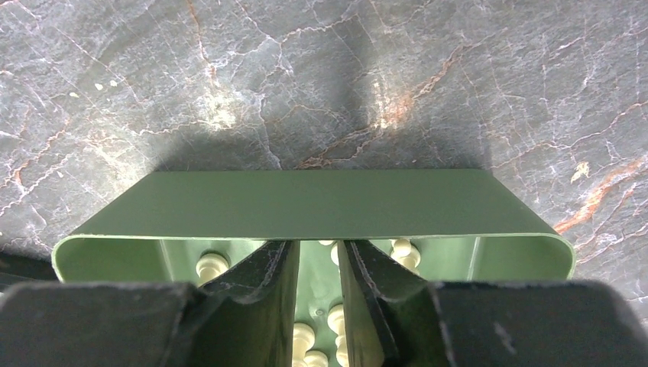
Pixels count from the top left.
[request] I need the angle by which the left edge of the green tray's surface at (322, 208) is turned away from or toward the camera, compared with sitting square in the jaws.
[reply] away by 1°
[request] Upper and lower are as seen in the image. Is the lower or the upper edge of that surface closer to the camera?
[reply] lower
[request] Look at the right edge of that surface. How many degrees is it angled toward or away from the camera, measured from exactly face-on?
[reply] toward by 3°
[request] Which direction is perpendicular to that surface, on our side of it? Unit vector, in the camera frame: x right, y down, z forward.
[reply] x=-0.02, y=-0.91, z=-0.40
